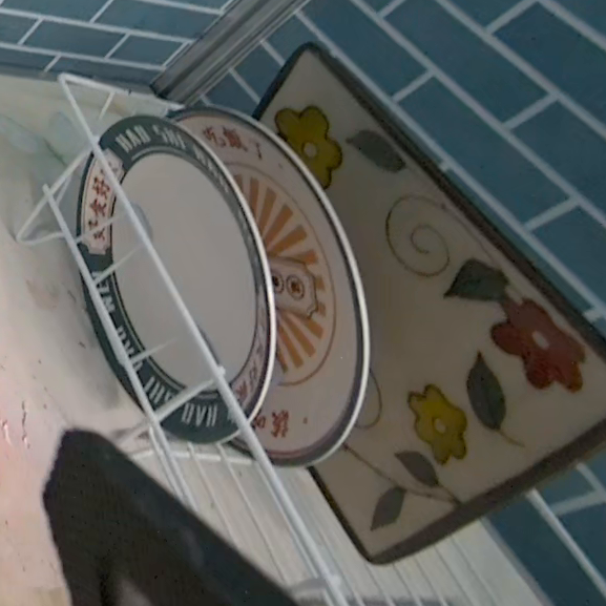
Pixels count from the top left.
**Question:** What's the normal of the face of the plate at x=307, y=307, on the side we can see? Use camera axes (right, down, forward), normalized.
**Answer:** [-0.68, 0.16, -0.72]

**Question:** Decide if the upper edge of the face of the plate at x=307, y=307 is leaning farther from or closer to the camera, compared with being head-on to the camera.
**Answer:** Closer to the camera

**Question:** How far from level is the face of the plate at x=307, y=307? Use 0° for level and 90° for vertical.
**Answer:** 75°

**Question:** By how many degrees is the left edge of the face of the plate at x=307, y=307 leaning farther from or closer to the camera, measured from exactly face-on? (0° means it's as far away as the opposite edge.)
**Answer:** 43° farther from the camera

